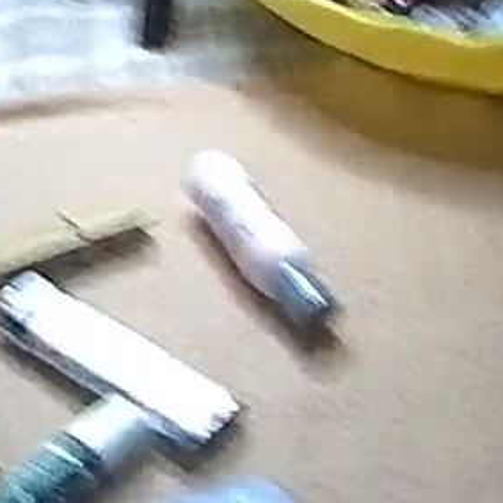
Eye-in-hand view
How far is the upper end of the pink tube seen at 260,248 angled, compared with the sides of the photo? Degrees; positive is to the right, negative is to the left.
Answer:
-37
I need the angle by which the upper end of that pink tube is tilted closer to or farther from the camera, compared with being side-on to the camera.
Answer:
34 degrees farther
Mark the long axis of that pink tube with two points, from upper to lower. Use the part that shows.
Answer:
192,159 and 328,337
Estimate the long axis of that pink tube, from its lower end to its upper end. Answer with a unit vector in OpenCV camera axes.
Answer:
(-0.50, -0.66, 0.56)
